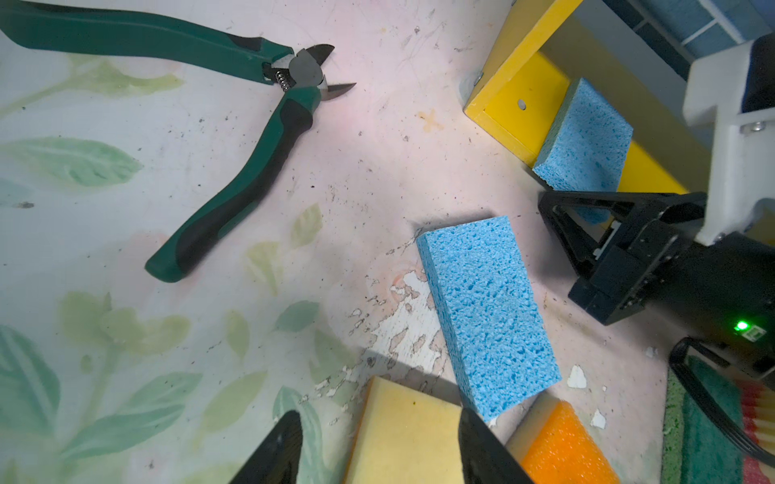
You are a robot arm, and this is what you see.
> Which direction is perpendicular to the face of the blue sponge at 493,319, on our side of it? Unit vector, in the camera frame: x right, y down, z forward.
[0.35, -0.27, -0.90]
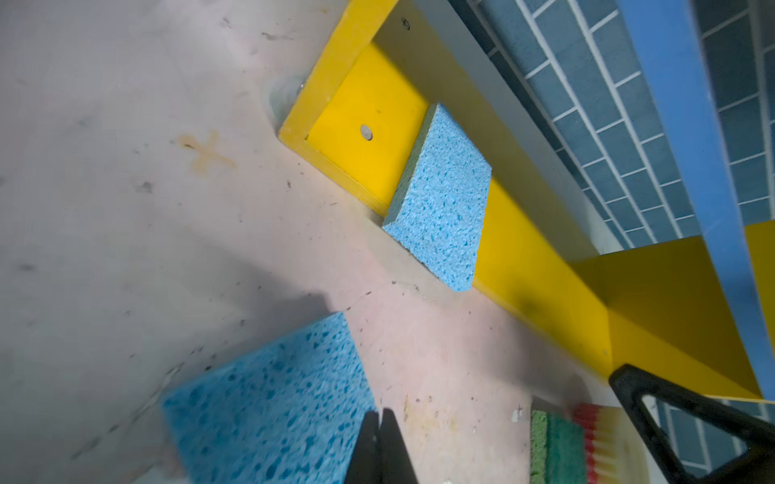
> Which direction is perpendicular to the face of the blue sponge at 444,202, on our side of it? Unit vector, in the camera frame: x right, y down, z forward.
[0.63, -0.26, -0.73]
